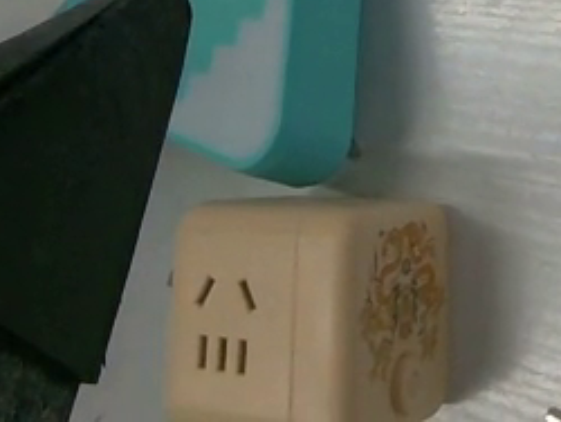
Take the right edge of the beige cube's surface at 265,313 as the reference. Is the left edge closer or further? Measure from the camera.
Further
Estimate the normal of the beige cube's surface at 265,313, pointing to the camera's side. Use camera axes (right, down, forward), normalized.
[-0.61, 0.01, -0.80]
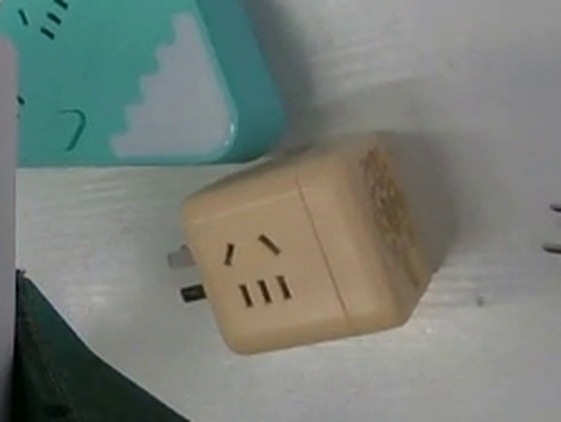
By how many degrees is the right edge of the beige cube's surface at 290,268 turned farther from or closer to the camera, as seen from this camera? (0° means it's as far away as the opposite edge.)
Closer by 17°
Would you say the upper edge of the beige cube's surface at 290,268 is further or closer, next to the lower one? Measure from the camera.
Closer
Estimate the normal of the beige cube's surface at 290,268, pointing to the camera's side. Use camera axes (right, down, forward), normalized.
[-0.29, 0.21, -0.93]
